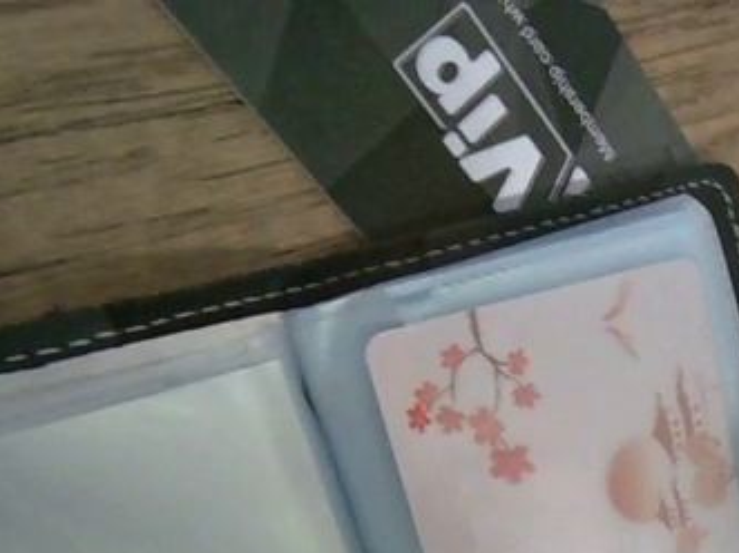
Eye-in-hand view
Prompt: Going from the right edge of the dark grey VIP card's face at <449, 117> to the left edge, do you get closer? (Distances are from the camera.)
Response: yep

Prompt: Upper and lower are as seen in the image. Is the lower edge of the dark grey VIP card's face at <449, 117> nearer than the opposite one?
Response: yep

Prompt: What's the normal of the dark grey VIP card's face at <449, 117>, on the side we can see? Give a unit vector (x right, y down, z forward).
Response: (0.32, -0.14, -0.94)

